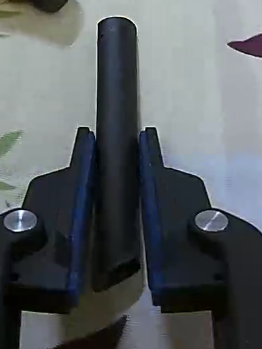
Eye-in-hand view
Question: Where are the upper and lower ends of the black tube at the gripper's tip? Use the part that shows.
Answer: (115, 16) and (119, 290)

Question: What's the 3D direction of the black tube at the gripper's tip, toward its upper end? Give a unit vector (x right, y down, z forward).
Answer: (-0.03, -0.93, 0.36)

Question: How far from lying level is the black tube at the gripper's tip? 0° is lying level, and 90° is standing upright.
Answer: 1 degree.

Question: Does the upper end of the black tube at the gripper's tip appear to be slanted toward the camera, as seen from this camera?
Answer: No.

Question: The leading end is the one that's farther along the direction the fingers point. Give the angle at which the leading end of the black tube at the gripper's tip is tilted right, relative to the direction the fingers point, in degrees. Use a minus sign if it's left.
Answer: -1

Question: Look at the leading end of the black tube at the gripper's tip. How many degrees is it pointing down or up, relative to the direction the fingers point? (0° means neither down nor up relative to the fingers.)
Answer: Up by 36 degrees.

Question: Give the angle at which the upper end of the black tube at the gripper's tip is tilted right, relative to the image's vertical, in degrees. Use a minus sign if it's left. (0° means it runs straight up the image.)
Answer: -1

